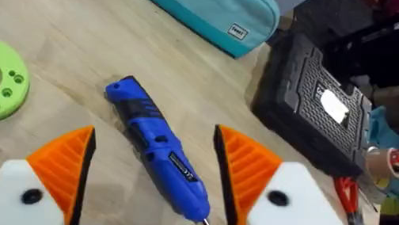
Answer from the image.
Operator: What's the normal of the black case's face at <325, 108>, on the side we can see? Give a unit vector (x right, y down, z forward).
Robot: (0.59, -0.22, -0.78)
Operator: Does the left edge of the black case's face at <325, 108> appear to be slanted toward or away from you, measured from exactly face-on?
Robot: Toward.
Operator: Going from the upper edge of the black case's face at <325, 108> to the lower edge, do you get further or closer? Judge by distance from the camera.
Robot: Closer.
